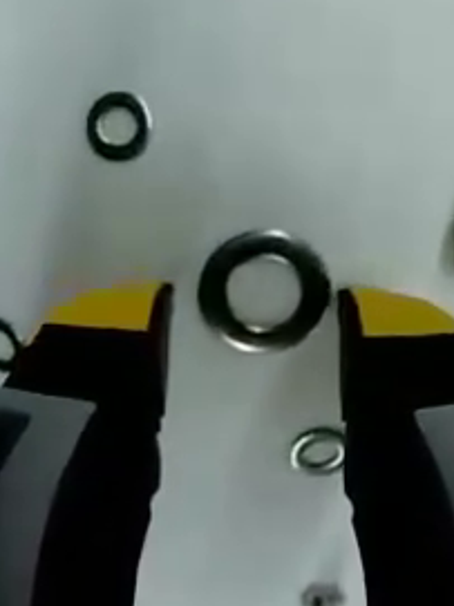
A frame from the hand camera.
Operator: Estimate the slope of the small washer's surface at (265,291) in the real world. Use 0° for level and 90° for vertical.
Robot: 0°
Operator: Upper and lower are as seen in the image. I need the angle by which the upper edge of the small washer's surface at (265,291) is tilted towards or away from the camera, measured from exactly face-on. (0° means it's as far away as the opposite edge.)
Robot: towards by 15°
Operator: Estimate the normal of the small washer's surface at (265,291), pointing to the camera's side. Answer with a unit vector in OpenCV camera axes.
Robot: x=-0.03, y=0.28, z=-0.96
